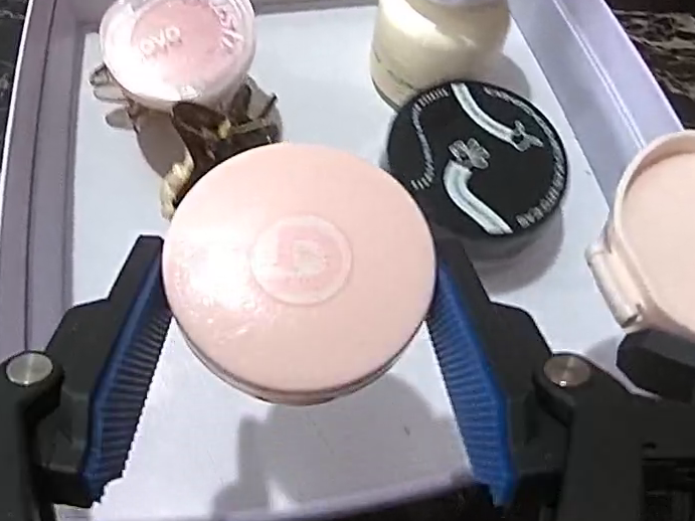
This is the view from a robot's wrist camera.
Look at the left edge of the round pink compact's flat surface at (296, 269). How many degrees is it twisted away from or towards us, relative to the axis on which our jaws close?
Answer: 2° towards
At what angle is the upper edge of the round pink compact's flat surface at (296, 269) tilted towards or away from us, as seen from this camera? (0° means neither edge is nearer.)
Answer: 19° away
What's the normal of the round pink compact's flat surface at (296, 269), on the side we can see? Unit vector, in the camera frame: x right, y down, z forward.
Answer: [0.11, -0.33, -0.94]
